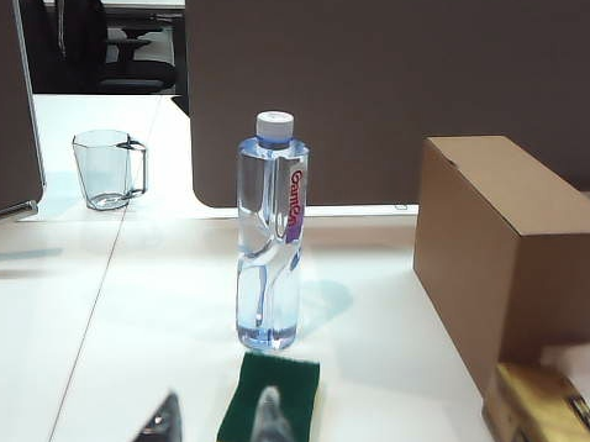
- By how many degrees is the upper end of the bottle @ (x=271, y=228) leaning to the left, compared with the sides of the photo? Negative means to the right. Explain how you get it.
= Ends: upper (x=276, y=111); lower (x=265, y=349)
Result: -3
